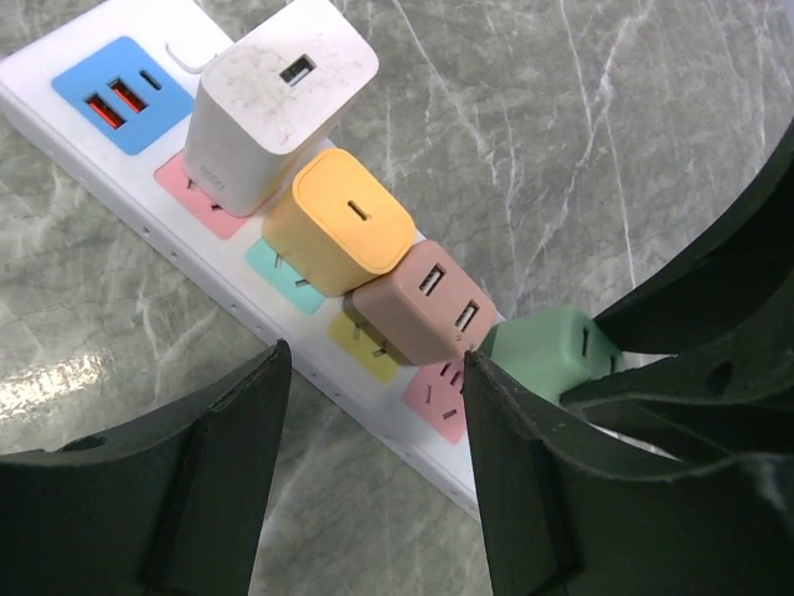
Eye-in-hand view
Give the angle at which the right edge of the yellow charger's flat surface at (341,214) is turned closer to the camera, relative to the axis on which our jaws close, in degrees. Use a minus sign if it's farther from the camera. -25
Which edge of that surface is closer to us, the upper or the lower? The lower edge
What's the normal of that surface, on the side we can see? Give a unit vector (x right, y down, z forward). [0.43, -0.17, -0.89]
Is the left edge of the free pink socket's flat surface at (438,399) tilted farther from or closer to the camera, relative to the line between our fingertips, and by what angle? 28° closer to the camera
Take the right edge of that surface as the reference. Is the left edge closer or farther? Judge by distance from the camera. Closer
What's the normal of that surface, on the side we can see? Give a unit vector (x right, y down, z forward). [0.47, -0.18, -0.86]
